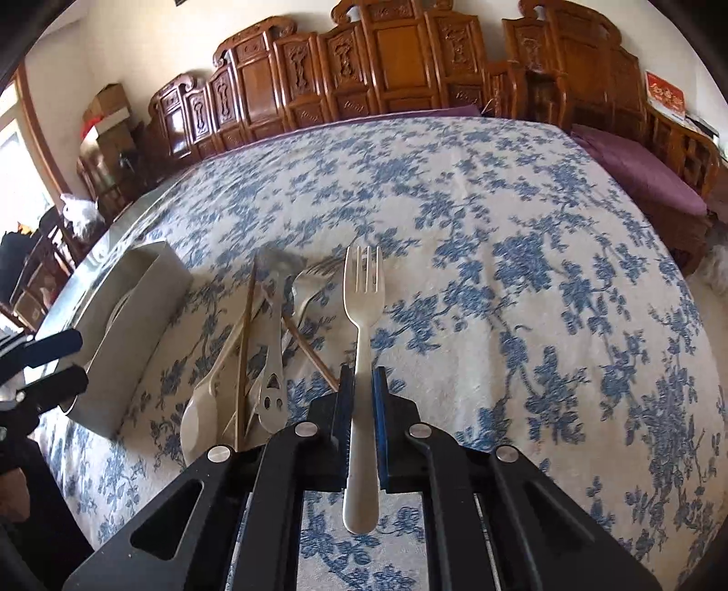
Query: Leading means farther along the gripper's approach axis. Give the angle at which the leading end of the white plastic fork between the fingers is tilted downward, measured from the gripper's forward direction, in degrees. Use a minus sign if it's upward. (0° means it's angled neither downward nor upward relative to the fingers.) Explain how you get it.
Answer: Ends: upper [364, 246]; lower [363, 534]
Axis, lower to upper (right, down, forward): x=0.00, y=-0.61, z=0.79
Fingers: x=-0.01, y=-0.22, z=0.98
Result: -25
